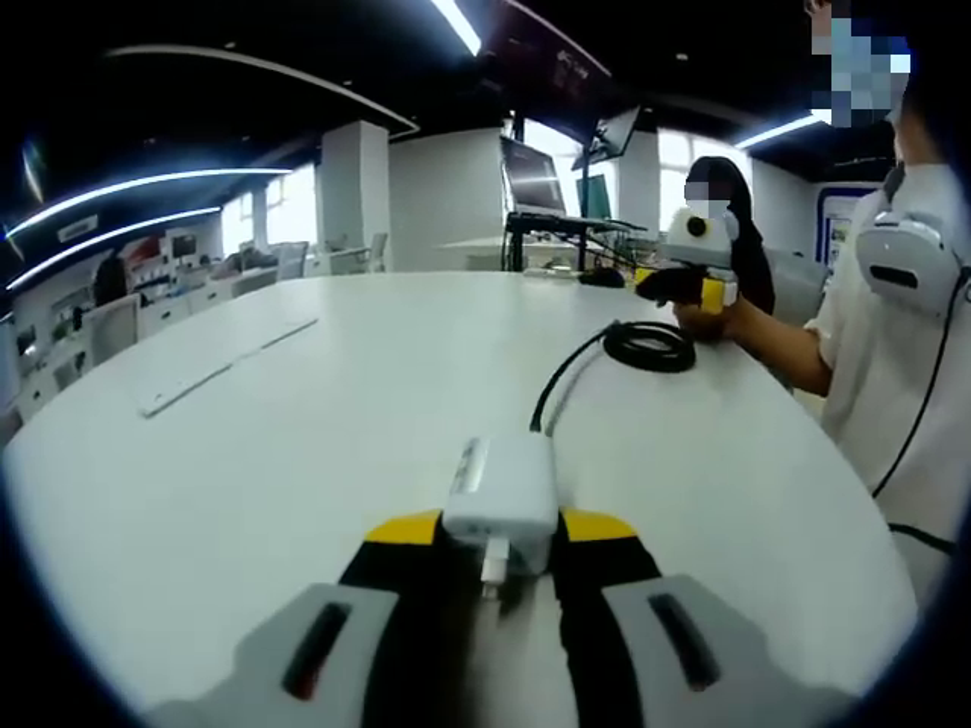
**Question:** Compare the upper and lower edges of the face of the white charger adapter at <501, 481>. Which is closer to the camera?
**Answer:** Lower.

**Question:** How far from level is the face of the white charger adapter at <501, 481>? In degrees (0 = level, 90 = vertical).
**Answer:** 1°.

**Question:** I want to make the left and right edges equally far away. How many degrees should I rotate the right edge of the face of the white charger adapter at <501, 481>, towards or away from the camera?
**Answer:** Turn it towards the camera by 2°.

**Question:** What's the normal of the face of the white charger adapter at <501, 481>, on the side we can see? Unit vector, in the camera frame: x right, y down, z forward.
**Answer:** x=0.00, y=-0.91, z=-0.42

